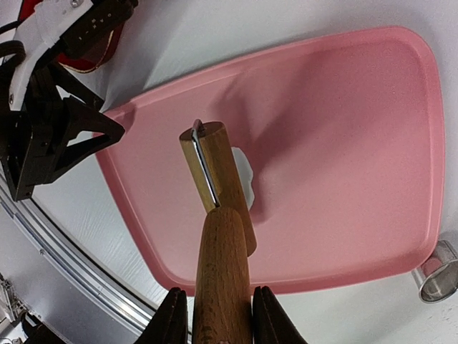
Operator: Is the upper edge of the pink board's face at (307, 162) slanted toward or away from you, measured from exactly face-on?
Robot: toward
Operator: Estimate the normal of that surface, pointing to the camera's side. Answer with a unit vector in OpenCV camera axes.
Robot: (-0.23, 0.35, -0.91)
